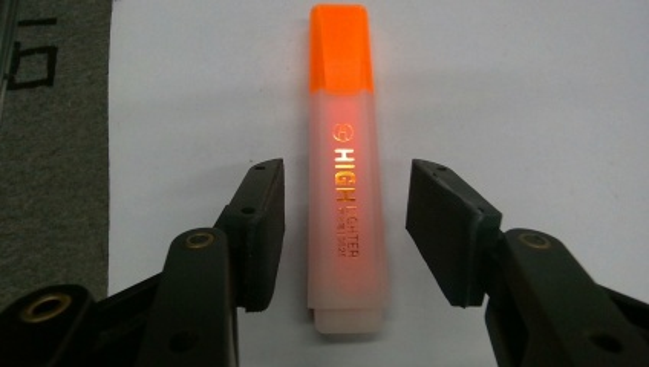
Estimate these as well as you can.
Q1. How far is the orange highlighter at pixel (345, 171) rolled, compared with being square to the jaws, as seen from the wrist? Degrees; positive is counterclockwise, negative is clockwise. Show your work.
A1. Ends: upper (337, 4); lower (352, 332)
Axis, lower to upper (right, down, forward): [-0.03, -0.97, 0.25]
Fingers: [0.00, -0.30, 0.95]
Result: 2

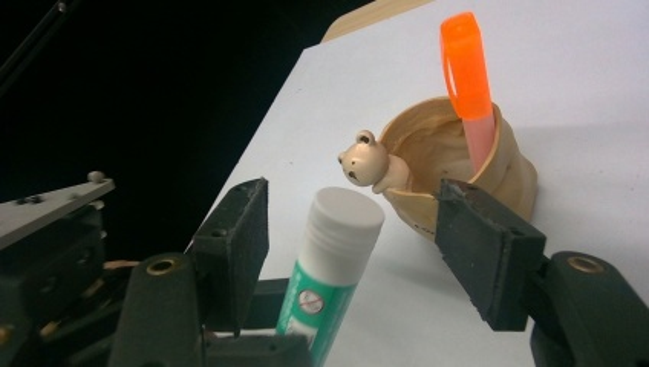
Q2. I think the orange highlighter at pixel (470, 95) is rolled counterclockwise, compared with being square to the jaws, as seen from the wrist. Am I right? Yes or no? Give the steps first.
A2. Ends: lower (486, 170); upper (453, 16)
Axis, upper to lower (right, down, forward): [0.44, 0.67, 0.60]
Fingers: [-0.01, -0.31, 0.95]
Result: yes

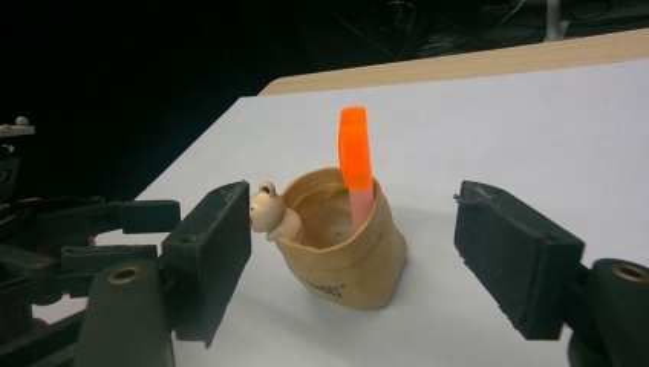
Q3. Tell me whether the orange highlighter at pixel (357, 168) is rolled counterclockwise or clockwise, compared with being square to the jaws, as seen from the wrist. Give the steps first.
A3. Ends: lower (364, 229); upper (349, 107)
Axis, upper to lower (right, down, forward): [0.16, 0.81, 0.56]
Fingers: [-0.01, -0.31, 0.95]
Result: counterclockwise

